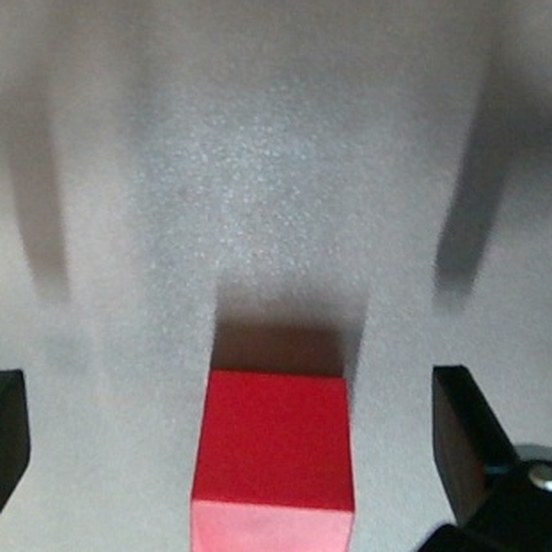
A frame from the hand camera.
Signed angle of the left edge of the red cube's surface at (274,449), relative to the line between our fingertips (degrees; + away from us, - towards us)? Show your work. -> Normal (right, down, forward): x=0.05, y=-0.77, z=-0.63
Line between the fingertips: x=1.00, y=-0.01, z=0.01
Result: -4
